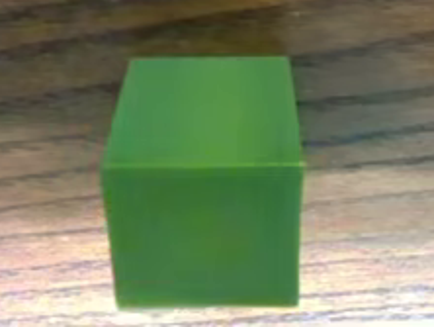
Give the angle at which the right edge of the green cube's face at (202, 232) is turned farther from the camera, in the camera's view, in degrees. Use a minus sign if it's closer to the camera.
-3
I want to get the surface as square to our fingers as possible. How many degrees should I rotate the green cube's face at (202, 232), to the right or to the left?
turn it left by 1 deg
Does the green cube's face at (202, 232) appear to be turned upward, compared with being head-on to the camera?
no
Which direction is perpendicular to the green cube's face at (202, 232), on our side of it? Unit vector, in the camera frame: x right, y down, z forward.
(-0.02, 0.60, -0.80)
